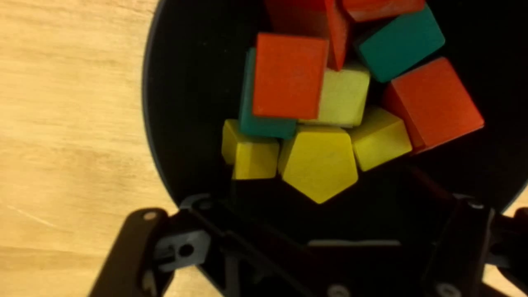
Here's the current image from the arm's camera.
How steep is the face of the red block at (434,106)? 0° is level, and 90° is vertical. 24°
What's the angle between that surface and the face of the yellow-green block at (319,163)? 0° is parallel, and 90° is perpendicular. 27°
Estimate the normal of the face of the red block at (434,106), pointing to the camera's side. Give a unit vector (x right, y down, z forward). (-0.21, 0.01, -0.98)
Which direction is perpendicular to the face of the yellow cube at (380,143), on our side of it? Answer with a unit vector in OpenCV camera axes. (0.14, 0.34, -0.93)
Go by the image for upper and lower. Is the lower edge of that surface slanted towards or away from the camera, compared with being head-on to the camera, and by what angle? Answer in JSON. {"direction": "away", "degrees": 22}
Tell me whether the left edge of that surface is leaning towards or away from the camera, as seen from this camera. towards
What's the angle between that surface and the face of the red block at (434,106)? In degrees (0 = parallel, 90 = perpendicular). 28°
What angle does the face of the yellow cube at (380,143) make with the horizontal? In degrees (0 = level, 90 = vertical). 4°
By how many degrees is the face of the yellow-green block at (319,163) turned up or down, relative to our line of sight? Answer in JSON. {"direction": "down", "degrees": 22}
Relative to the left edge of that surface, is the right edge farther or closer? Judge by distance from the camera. farther
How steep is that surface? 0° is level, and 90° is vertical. 4°
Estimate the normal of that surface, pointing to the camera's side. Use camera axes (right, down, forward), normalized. (0.15, 0.32, -0.94)
